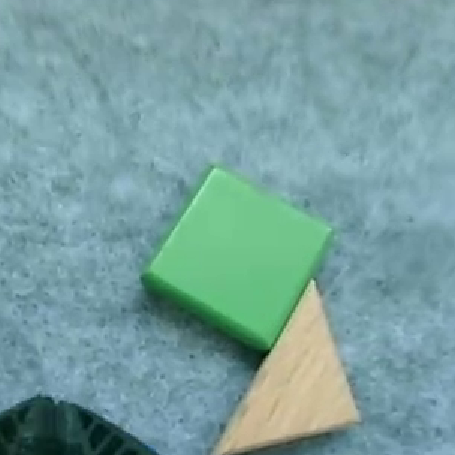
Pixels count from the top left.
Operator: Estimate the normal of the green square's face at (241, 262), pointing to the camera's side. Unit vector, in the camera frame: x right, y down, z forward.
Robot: x=0.13, y=-0.34, z=-0.93
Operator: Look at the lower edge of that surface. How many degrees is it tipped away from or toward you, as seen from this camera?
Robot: toward by 17 degrees
